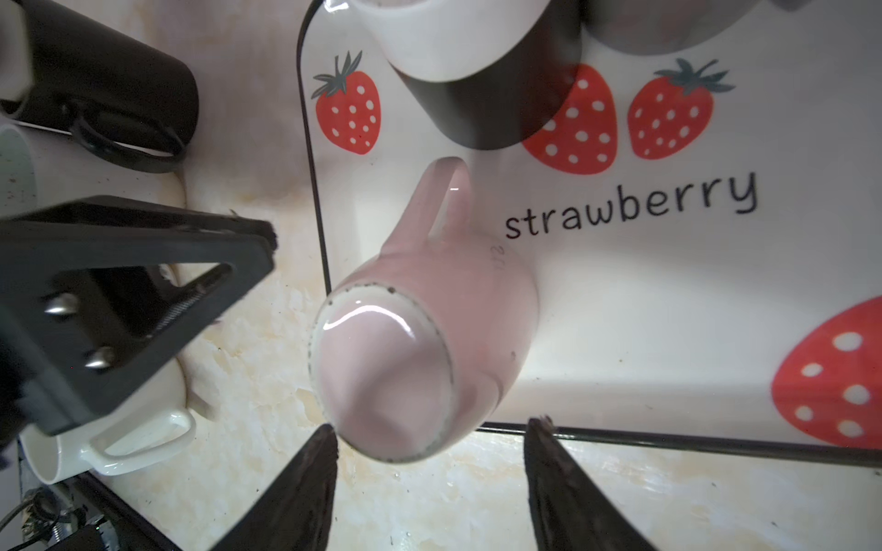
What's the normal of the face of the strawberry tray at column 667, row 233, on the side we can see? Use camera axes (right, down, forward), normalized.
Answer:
[-0.35, 0.11, -0.93]
